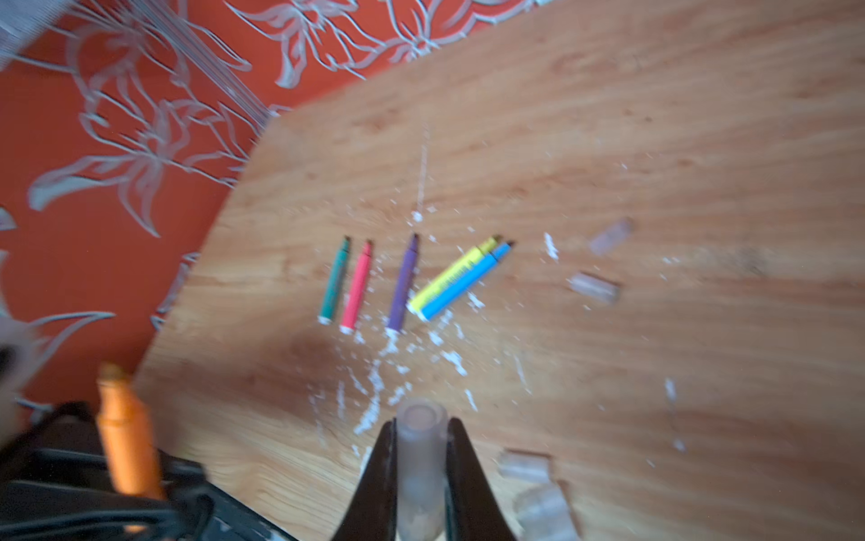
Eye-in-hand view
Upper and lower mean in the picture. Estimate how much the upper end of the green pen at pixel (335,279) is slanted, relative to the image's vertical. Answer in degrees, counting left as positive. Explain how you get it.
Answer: Ends: upper (347,236); lower (323,324)
Result: -15
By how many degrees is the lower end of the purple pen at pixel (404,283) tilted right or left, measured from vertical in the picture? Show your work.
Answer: Ends: lower (391,334); upper (416,233)
Result: Left by 14°.
